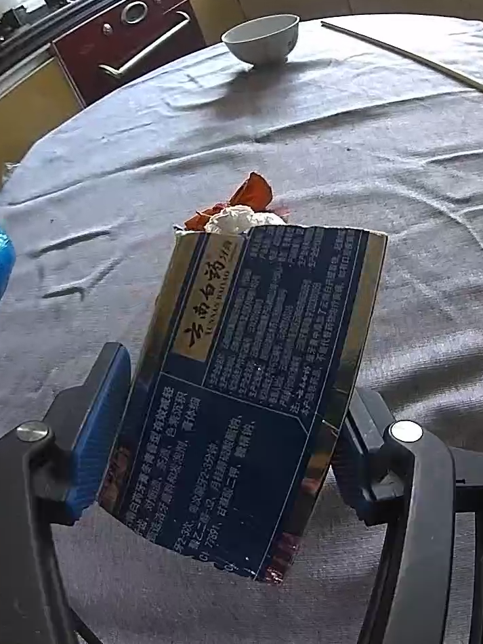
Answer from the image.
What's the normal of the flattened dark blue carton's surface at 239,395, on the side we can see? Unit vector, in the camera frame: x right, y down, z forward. (-0.33, -0.17, -0.93)
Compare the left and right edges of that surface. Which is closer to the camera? right
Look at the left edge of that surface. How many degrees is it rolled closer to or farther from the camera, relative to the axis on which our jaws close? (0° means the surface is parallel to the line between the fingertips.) 23 degrees farther
